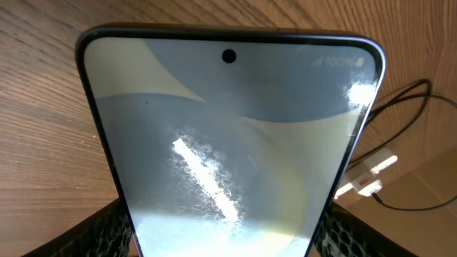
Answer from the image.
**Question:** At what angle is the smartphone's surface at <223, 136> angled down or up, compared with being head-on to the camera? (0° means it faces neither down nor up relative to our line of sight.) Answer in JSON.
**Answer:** {"direction": "down", "degrees": 31}

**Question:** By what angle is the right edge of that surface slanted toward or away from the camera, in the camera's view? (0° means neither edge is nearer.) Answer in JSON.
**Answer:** {"direction": "toward", "degrees": 4}

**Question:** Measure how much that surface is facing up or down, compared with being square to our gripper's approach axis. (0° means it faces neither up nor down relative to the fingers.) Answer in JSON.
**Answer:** {"direction": "down", "degrees": 3}

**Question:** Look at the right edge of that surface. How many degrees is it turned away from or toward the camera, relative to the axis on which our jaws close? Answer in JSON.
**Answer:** {"direction": "toward", "degrees": 2}

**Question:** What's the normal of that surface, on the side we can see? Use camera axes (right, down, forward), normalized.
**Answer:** (-0.04, 0.49, -0.87)

